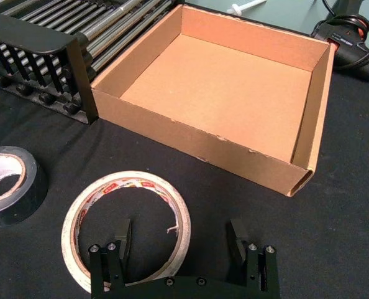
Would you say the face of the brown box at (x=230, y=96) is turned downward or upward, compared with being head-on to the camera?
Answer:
up
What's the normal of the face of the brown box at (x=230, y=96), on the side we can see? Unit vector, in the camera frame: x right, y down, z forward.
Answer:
(0.07, -0.60, -0.79)
